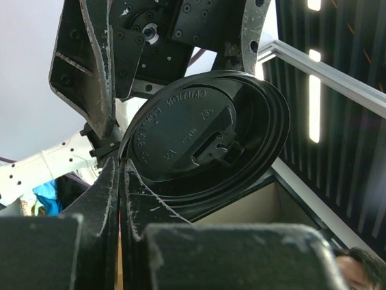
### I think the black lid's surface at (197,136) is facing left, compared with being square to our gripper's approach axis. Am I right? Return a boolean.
false

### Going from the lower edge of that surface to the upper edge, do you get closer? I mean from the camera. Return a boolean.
true

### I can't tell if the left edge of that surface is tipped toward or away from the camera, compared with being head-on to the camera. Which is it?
toward the camera

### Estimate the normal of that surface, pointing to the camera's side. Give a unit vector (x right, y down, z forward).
[0.43, 0.62, -0.65]

